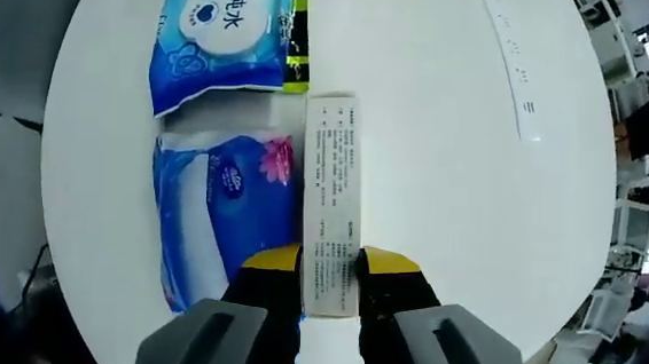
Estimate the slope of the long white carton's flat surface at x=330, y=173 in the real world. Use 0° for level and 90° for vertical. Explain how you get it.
Normal (right, down, forward): x=0.03, y=0.02, z=-1.00
Up: x=0.15, y=0.04, z=-0.99
Result: 7 deg

